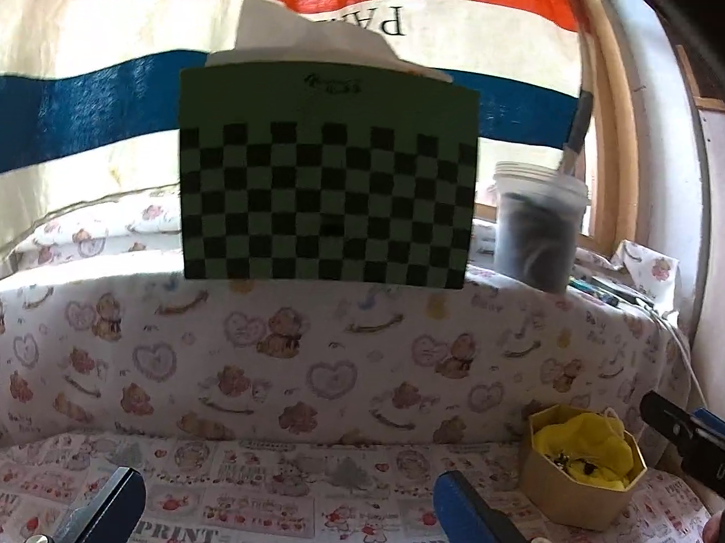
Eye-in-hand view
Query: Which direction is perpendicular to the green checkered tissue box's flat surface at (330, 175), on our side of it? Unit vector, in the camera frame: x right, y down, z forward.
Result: x=0.18, y=0.25, z=-0.95
